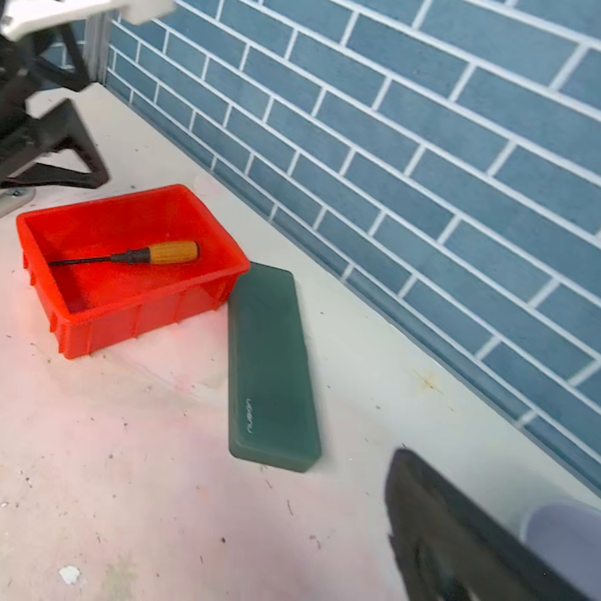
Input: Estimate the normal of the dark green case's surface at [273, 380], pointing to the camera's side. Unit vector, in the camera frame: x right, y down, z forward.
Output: x=0.39, y=-0.66, z=-0.65
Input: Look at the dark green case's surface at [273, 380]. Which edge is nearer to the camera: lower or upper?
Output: Lower
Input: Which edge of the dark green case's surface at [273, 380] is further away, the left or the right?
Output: Right
